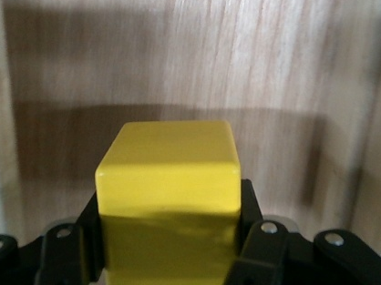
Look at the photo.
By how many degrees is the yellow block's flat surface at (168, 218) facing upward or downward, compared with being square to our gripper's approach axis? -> 3° down
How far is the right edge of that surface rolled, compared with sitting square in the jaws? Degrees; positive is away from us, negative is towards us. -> -1
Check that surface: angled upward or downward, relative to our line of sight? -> down
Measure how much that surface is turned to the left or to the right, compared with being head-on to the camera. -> 5° left
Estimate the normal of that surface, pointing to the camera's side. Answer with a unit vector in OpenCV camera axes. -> [-0.02, 0.36, -0.93]
